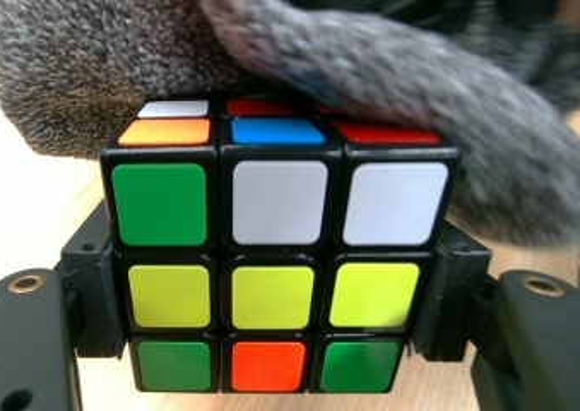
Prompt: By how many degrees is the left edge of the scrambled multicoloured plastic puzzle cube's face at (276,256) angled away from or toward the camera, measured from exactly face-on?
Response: toward the camera by 7°

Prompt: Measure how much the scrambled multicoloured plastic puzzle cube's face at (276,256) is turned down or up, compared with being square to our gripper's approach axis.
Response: down by 7°

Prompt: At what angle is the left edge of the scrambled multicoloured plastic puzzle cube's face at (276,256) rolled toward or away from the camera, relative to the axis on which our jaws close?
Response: away from the camera by 2°

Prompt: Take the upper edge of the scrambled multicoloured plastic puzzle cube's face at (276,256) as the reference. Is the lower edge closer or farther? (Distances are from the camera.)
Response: farther

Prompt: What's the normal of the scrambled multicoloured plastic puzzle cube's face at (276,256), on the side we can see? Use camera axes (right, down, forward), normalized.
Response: x=0.15, y=0.42, z=-0.90

